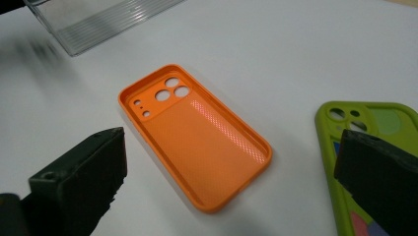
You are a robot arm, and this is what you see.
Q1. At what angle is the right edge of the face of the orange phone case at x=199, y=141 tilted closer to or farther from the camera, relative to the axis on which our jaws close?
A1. 8 deg closer

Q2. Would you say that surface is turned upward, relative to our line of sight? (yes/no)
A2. yes

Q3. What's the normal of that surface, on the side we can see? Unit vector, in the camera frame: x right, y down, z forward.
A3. (-0.12, -0.59, -0.80)

